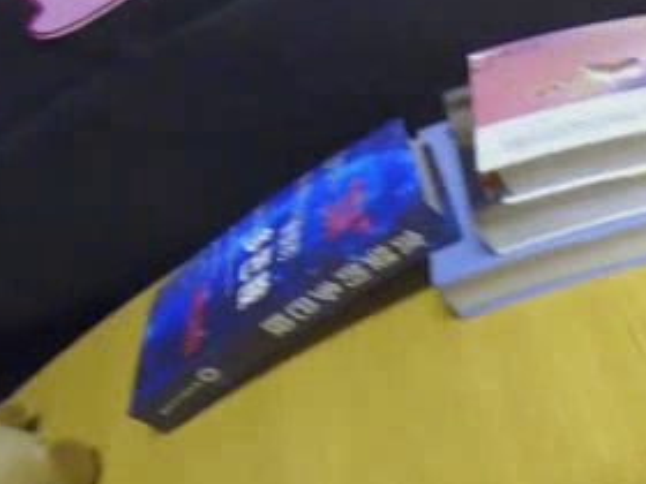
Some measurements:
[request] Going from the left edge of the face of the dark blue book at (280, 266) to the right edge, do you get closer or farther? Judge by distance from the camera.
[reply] closer
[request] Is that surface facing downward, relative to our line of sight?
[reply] no
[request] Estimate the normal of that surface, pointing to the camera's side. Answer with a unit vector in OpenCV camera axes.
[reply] (-0.68, -0.60, -0.43)
